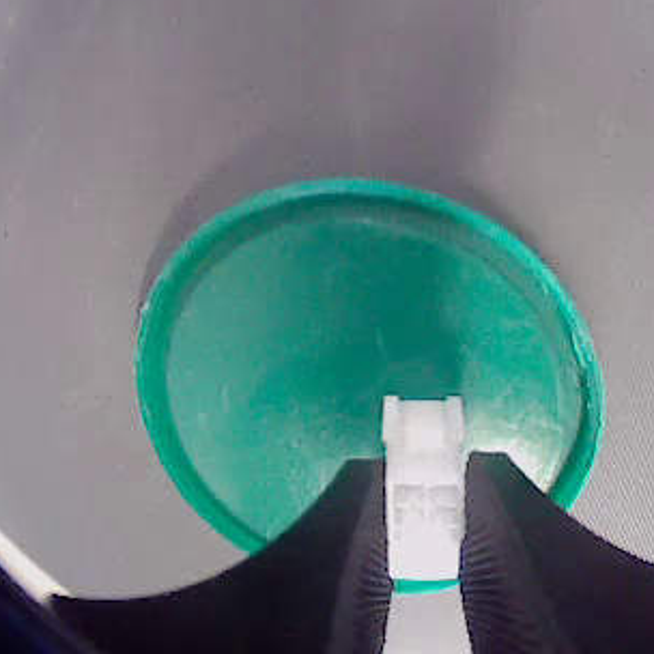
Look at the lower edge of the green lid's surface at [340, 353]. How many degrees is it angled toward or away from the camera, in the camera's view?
13° away
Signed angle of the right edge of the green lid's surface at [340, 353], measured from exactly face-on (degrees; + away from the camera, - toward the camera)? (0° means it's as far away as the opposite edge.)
-7
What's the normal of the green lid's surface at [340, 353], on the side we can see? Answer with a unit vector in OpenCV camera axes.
(-0.14, 0.19, -0.97)
